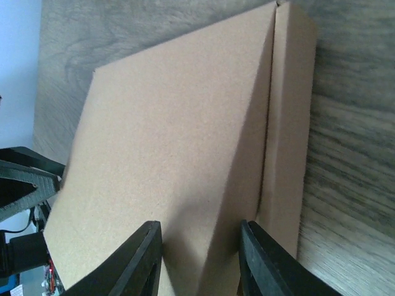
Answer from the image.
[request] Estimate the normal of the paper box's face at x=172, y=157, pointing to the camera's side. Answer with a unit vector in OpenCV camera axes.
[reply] [-0.68, -0.28, -0.67]
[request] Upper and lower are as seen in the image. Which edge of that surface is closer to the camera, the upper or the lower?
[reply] lower
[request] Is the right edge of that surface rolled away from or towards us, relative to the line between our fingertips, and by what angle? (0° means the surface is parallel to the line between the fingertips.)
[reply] 43° towards
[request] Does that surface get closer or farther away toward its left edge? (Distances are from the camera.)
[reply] farther away
